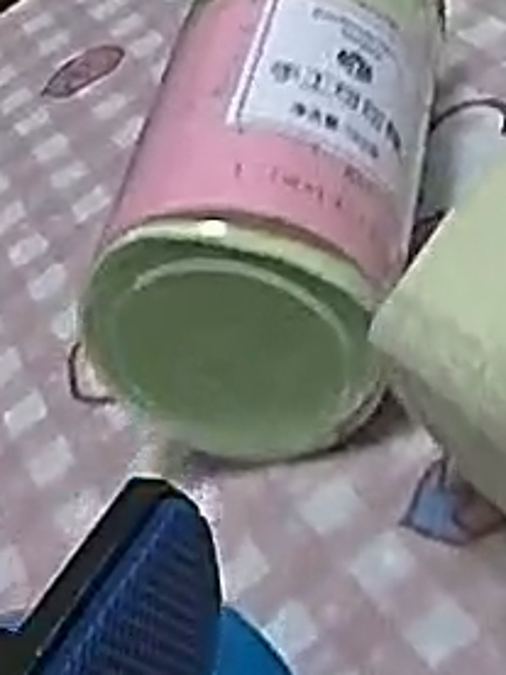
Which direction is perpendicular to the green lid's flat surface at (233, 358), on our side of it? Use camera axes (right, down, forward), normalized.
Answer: x=-0.20, y=0.67, z=-0.71
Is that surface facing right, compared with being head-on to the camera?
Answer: no
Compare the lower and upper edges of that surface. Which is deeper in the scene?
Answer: the lower edge
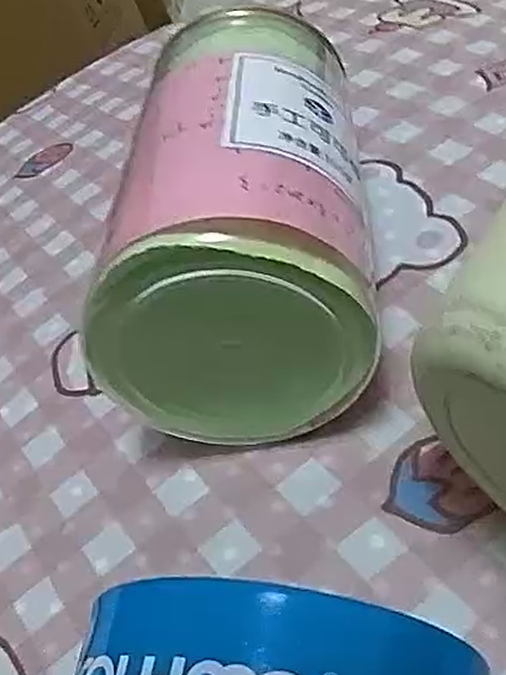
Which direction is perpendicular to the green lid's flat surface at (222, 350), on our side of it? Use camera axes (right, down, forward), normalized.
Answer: x=-0.04, y=0.68, z=-0.73
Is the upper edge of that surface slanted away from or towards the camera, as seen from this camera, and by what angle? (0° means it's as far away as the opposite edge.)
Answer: 44° towards the camera
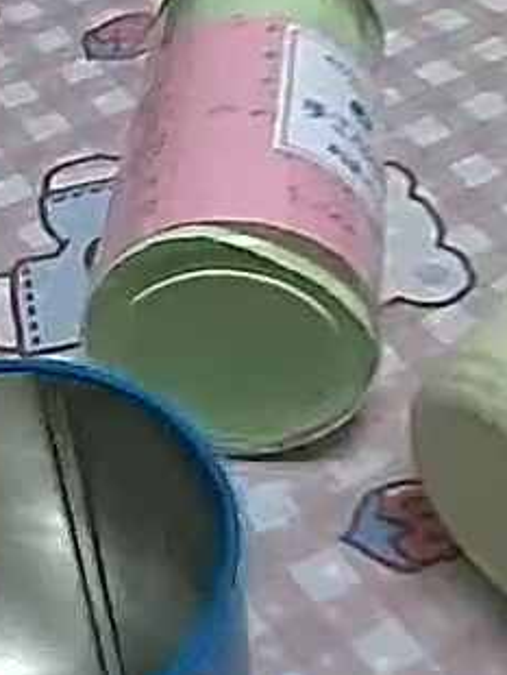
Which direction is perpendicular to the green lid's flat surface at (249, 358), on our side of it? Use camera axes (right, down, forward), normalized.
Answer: x=-0.06, y=0.66, z=-0.75
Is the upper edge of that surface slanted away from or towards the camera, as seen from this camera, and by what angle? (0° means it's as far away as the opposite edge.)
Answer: 42° towards the camera
